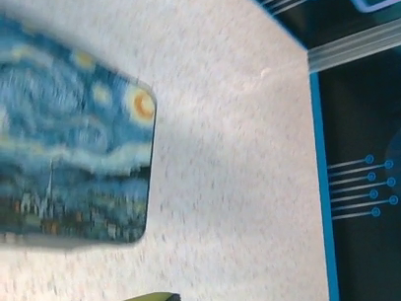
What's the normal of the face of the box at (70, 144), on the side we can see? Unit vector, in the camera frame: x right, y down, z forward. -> [0.74, -0.21, -0.65]
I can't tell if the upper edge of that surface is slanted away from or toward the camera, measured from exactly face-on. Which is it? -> Away from the camera.
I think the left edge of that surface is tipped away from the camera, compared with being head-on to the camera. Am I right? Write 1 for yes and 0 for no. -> 0
